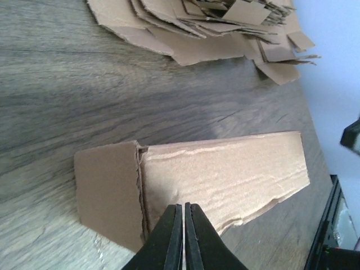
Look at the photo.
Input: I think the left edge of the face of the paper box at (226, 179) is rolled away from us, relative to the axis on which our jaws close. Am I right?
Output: Nope
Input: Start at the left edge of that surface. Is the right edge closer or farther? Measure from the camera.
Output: Farther
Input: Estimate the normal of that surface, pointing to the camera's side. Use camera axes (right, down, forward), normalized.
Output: x=0.66, y=-0.18, z=-0.73
